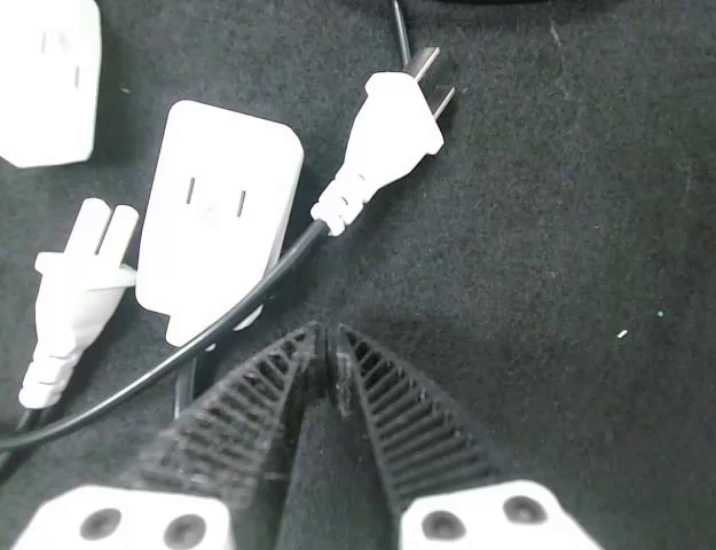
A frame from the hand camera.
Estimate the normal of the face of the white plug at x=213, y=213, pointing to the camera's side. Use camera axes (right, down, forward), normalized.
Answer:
x=0.02, y=0.02, z=-1.00
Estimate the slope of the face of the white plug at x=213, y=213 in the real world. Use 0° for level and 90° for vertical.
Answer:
5 degrees
